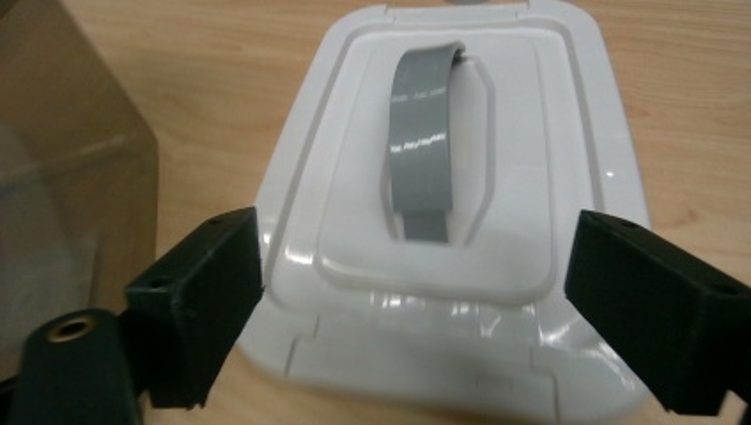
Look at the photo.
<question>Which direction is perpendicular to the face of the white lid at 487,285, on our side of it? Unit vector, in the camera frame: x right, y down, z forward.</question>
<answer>[-0.14, -0.54, -0.83]</answer>
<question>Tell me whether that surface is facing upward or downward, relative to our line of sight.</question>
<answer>up</answer>
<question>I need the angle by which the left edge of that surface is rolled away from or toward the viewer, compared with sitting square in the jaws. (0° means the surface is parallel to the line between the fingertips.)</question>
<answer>away by 8°</answer>
